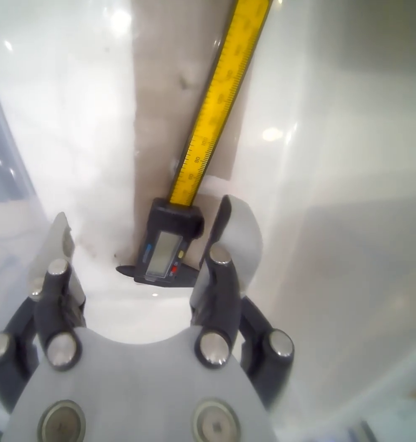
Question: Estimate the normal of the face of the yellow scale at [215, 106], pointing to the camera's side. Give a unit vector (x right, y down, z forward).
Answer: [0.16, 0.49, -0.86]

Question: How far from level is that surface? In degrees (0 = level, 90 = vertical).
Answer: 5°

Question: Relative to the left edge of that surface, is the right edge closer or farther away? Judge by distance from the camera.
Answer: farther away

